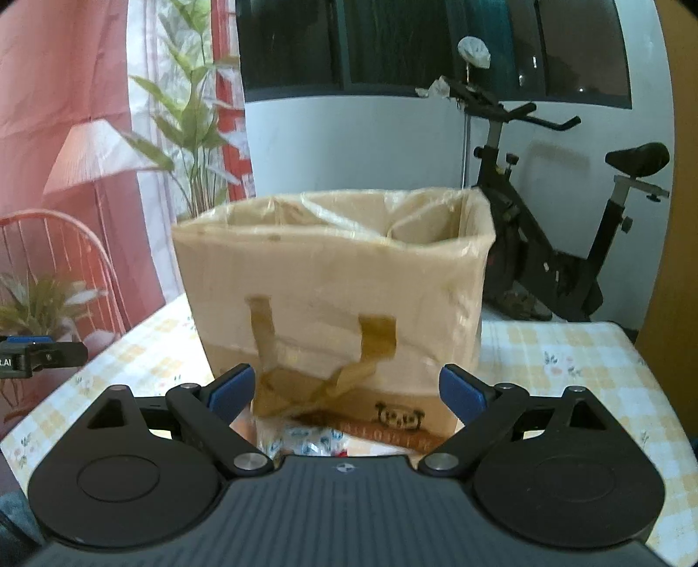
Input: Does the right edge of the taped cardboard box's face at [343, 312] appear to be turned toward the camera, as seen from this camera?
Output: Yes.
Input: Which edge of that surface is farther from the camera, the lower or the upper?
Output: Lower.
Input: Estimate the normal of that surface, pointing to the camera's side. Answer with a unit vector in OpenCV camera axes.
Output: (-0.37, 0.42, -0.83)
